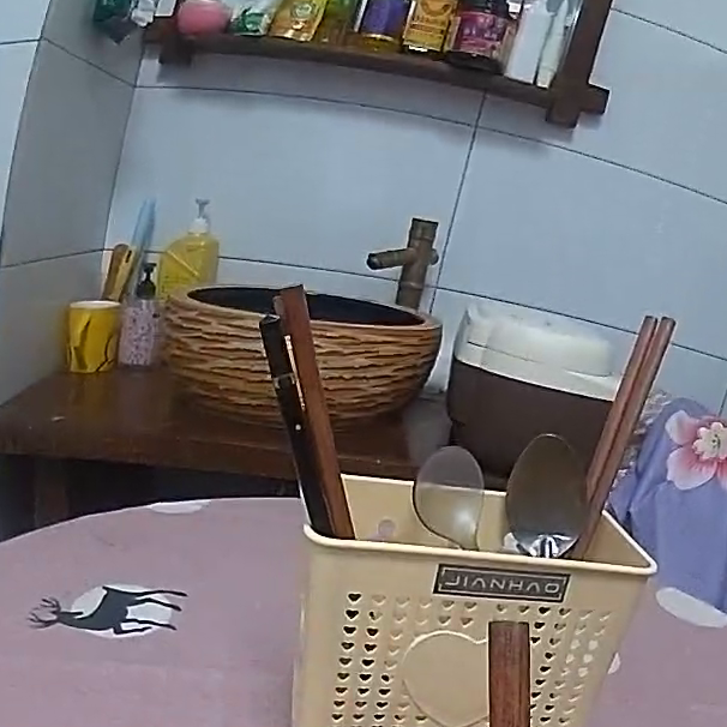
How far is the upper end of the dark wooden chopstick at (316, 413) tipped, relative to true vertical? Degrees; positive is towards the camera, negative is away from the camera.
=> 2
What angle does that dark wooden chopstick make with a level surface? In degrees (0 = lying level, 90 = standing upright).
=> 70 degrees
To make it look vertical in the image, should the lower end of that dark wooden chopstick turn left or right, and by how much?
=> turn it left by 12 degrees
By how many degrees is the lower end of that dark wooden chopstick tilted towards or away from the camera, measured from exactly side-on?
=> away from the camera by 16 degrees
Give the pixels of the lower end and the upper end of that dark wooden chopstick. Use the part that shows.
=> (345, 539) and (290, 286)
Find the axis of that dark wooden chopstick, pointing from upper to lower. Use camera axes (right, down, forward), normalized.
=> [0.19, 0.96, 0.22]
